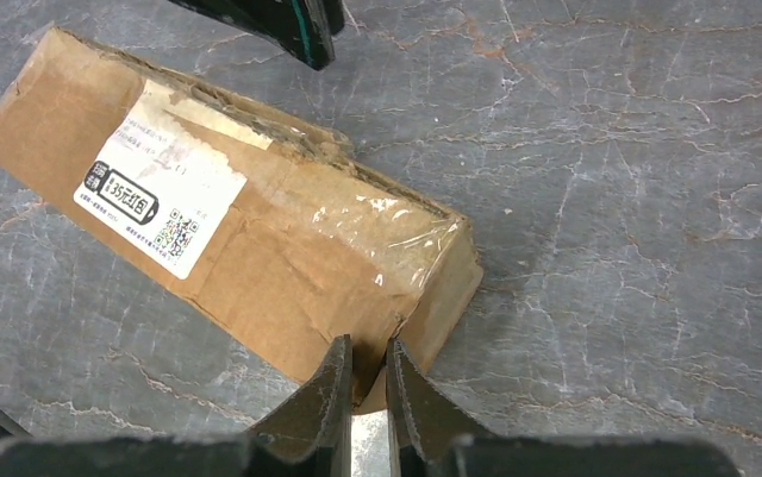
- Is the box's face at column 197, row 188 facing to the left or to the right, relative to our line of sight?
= Left
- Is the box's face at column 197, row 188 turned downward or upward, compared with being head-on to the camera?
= Up
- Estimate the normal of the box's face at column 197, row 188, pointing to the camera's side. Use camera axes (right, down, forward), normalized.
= x=-0.28, y=-0.29, z=-0.91
